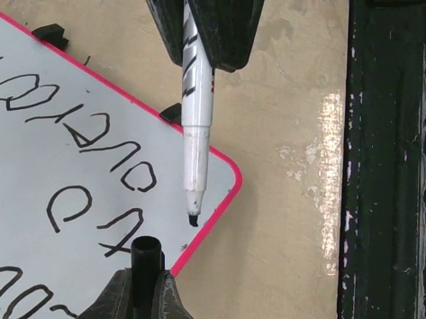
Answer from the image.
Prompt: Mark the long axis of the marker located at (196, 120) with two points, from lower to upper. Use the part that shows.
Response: (196, 226) and (196, 0)

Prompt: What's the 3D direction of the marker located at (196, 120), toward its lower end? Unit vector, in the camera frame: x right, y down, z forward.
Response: (0.00, 0.99, 0.13)

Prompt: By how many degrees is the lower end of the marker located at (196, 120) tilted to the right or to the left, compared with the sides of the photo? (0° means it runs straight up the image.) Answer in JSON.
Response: {"direction": "none", "degrees": 0}

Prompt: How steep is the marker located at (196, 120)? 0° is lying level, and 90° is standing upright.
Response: 23 deg

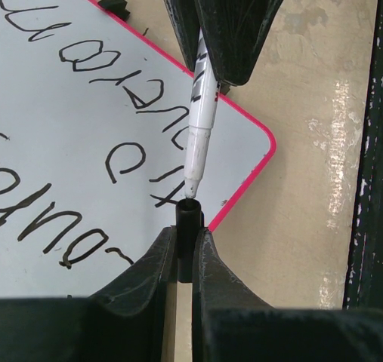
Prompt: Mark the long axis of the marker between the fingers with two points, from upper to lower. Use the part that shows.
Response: (208, 31) and (192, 198)

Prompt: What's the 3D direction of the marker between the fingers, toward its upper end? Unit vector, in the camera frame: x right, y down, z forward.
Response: (0.09, -0.93, -0.36)

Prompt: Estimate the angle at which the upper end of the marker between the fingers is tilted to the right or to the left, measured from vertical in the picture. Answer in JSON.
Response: {"direction": "right", "degrees": 6}

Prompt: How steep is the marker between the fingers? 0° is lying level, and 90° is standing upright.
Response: 25 deg

